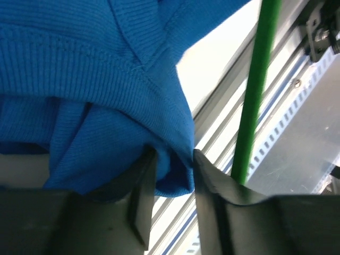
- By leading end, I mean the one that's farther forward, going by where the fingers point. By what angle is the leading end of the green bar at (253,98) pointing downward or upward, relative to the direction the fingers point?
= up by 47 degrees
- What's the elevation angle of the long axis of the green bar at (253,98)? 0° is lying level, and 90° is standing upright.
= 12 degrees
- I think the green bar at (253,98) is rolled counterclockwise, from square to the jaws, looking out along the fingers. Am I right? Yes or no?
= no
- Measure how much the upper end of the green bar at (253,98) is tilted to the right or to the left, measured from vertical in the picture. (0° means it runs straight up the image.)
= right by 11 degrees
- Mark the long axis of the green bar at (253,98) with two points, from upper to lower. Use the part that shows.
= (271,0) and (237,182)
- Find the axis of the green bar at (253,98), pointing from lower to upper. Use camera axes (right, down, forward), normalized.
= (0.14, -0.98, -0.12)
